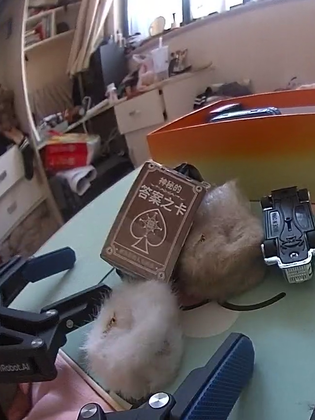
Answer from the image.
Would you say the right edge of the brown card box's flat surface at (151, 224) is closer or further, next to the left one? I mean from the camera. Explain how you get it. Normal (right, down, forward): [-0.16, -0.49, -0.85]
Result: closer
